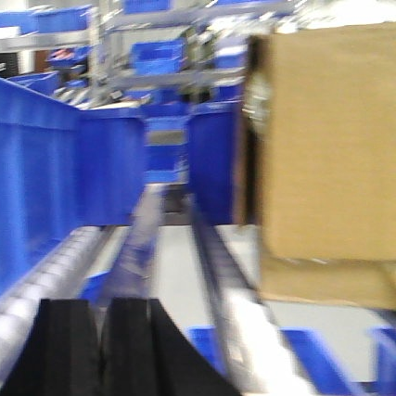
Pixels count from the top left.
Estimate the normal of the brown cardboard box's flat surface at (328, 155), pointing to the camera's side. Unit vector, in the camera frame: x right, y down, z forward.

[-0.07, 0.08, -0.99]

